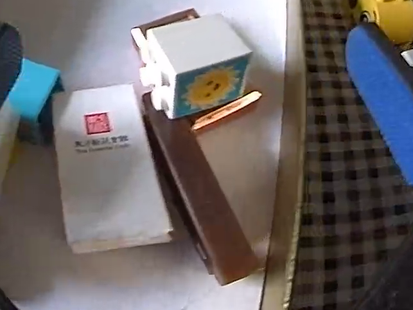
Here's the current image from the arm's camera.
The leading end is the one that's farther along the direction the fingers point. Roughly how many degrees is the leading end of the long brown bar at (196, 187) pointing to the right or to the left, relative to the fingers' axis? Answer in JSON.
{"direction": "left", "degrees": 23}
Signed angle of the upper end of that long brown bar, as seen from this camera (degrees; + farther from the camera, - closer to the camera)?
16
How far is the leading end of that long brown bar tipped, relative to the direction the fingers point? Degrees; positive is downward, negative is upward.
-17
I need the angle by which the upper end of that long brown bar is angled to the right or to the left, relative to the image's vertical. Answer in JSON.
{"direction": "left", "degrees": 27}
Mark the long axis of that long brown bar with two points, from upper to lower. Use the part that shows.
(151, 92) and (245, 277)
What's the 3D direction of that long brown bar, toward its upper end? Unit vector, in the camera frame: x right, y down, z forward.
(-0.42, -0.85, 0.32)
